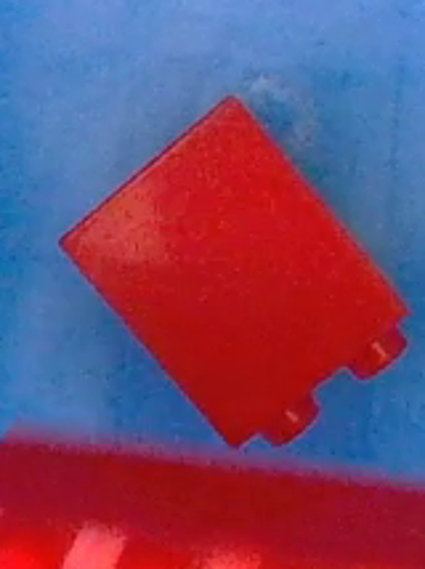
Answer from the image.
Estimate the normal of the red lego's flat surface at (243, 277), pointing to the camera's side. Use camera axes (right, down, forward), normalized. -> [-0.08, 0.14, -0.99]
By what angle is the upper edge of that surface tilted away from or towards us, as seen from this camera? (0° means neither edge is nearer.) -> Towards us by 8°.
